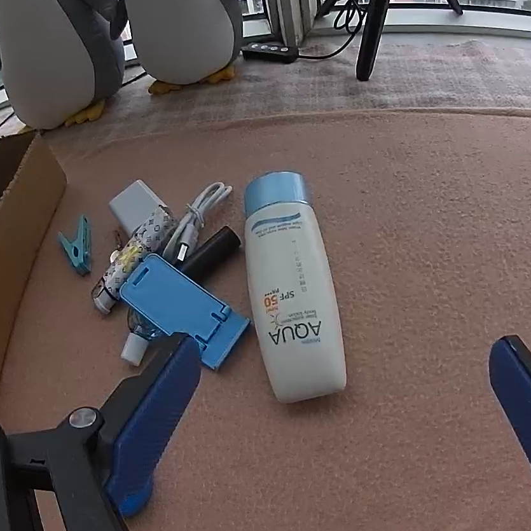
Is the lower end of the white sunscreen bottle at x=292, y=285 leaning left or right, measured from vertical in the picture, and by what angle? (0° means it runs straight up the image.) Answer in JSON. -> {"direction": "right", "degrees": 10}
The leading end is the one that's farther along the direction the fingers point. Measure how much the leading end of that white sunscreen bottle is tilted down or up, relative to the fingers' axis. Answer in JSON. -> {"direction": "up", "degrees": 41}
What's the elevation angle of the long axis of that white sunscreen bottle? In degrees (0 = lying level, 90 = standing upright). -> 4 deg.
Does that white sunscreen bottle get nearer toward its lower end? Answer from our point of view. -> Yep.
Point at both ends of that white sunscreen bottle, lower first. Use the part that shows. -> x=314, y=398 and x=273, y=172
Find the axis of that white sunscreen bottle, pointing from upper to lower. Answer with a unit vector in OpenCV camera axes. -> [0.11, 0.85, -0.51]
